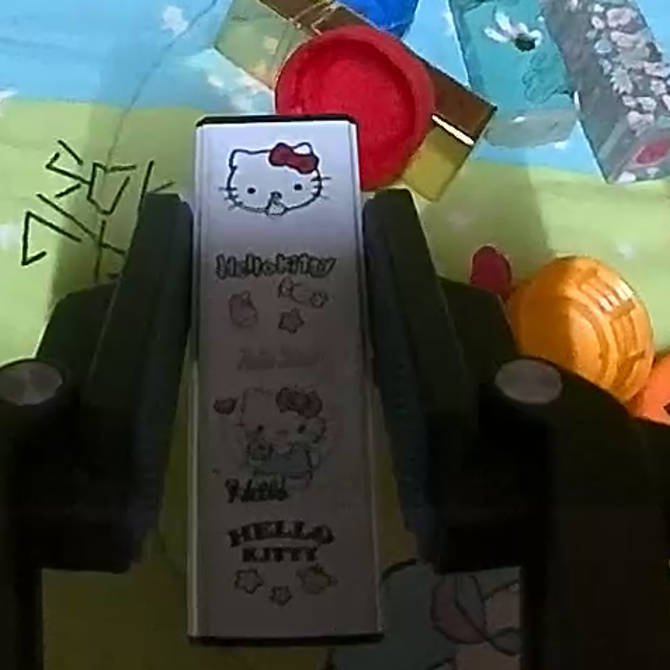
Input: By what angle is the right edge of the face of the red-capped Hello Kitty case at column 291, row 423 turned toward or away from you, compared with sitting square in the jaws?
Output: 3 degrees away
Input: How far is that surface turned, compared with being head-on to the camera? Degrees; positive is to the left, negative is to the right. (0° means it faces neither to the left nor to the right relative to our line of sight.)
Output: -5
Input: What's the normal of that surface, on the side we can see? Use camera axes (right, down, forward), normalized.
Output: [0.13, -0.16, -0.98]
